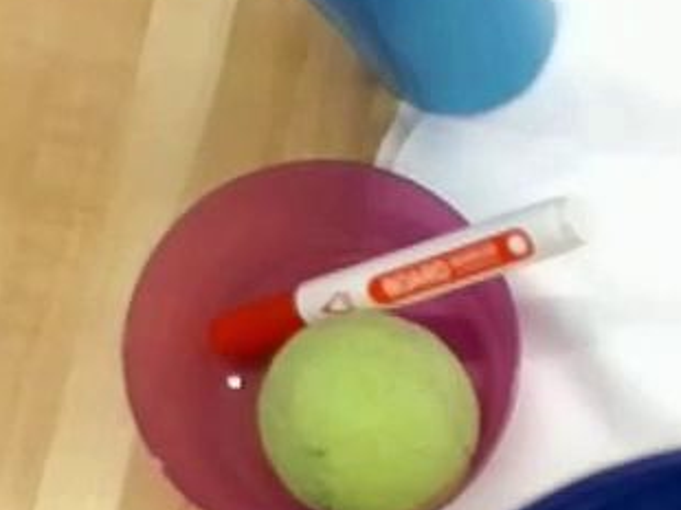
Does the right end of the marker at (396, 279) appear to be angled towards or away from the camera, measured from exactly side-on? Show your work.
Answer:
Ends: right (575, 221); left (208, 339)
Axis, left to right (right, down, forward): [0.73, -0.28, -0.62]
Result: towards
